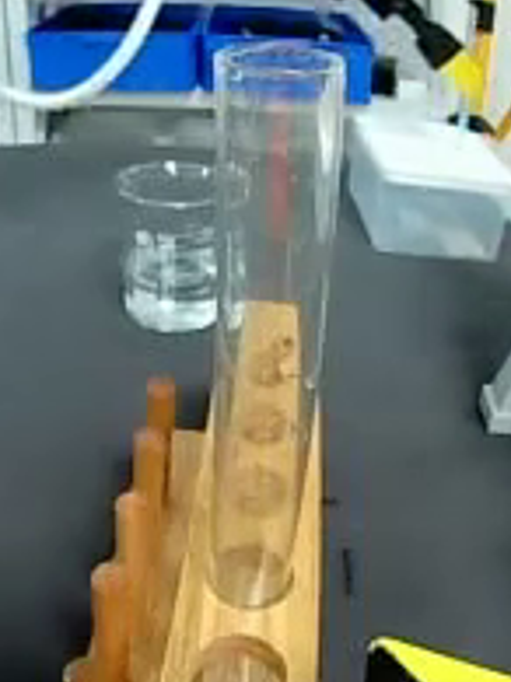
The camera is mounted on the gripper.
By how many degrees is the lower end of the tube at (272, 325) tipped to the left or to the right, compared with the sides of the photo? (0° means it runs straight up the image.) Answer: 3° left
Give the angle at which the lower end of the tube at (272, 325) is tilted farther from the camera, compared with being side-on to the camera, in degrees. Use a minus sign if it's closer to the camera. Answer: 34
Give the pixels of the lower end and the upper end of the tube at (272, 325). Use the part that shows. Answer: (247, 607) and (281, 43)
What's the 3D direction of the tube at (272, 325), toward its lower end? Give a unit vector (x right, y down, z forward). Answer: (-0.05, 0.86, 0.50)
